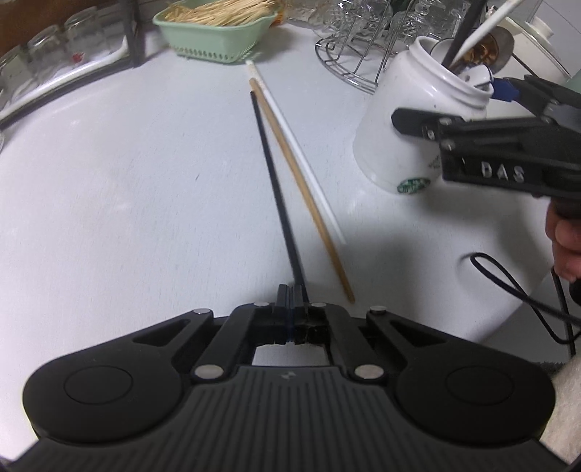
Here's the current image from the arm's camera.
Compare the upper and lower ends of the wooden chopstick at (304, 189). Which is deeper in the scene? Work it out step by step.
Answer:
Ends: upper (251, 78); lower (353, 303)
Axis, lower to upper (right, down, forward): x=-0.34, y=-0.88, z=0.33
Result: Upper.
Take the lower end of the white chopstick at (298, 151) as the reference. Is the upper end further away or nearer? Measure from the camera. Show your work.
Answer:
Ends: upper (248, 59); lower (344, 245)
Axis, lower to upper (right, down, forward): x=-0.36, y=-0.88, z=0.32
Result: Further away.
